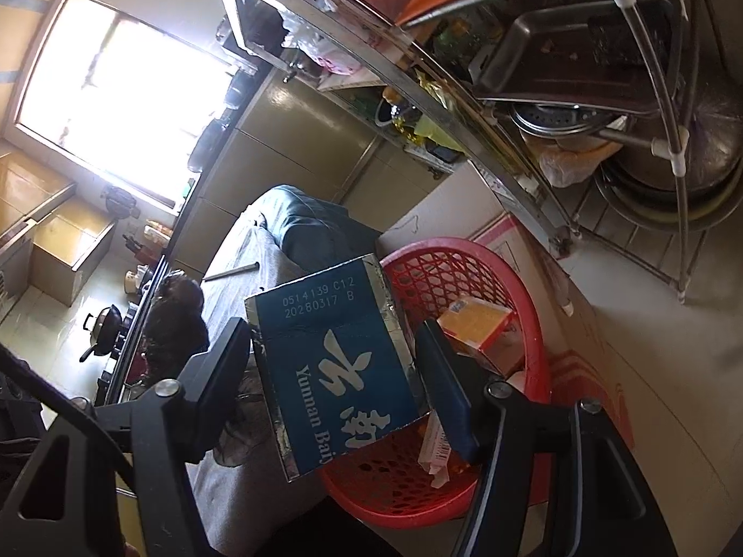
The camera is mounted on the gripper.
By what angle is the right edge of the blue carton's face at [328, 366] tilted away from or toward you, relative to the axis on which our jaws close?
4 degrees toward.
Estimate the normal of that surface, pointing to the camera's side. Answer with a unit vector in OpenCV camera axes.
(0.06, -0.34, -0.94)
